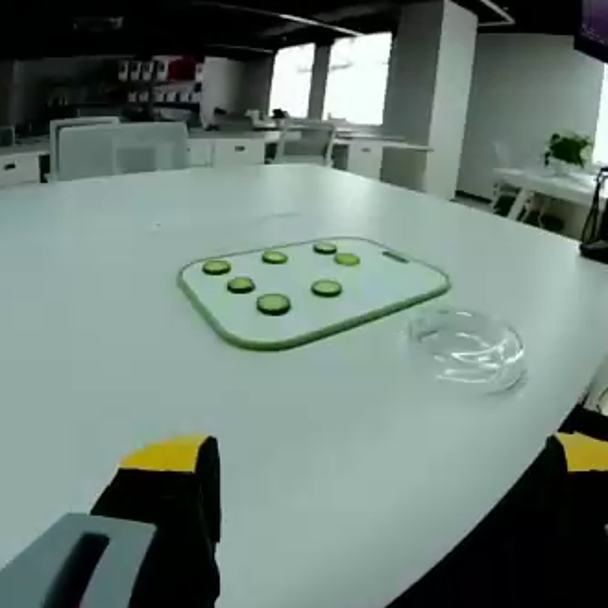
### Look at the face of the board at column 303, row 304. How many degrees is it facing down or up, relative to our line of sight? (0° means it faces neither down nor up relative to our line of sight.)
up by 63 degrees

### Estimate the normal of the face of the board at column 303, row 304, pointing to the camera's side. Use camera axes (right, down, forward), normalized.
x=0.05, y=-0.89, z=-0.46

